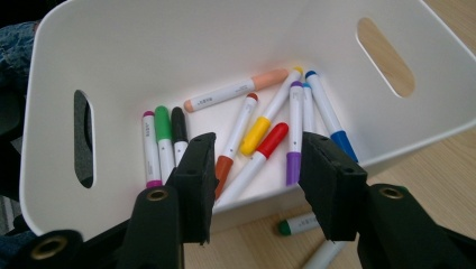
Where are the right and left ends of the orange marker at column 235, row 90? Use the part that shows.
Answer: column 288, row 72 and column 184, row 108
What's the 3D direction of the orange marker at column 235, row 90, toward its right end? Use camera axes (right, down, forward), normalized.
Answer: [0.94, -0.34, 0.09]
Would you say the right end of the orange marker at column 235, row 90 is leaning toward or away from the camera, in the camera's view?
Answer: Away.
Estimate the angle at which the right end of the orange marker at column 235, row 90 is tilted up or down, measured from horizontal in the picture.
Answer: 19 deg up.
